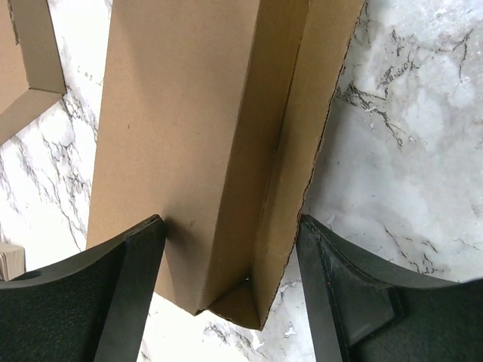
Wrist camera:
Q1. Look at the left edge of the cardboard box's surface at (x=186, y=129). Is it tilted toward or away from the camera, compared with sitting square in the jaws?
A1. Away

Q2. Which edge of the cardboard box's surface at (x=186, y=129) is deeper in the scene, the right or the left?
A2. Left

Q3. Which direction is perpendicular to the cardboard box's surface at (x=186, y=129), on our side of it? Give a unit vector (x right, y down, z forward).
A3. [-0.49, 0.06, -0.87]

